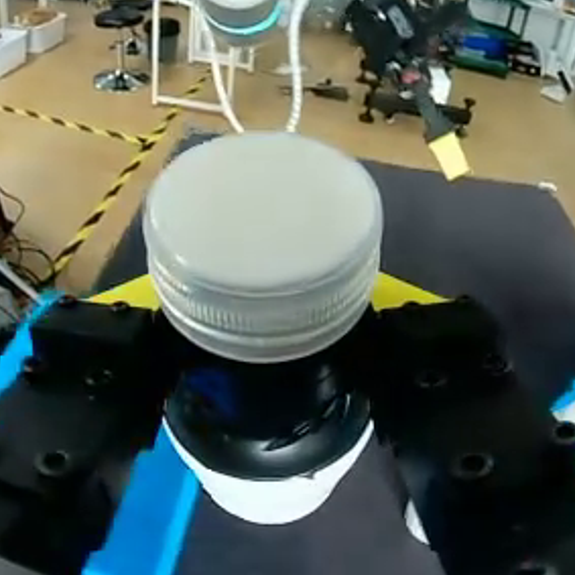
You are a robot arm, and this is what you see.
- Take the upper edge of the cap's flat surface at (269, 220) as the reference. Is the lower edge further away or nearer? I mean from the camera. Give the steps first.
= Normal (right, down, forward): x=0.04, y=-0.47, z=-0.88
Result: nearer
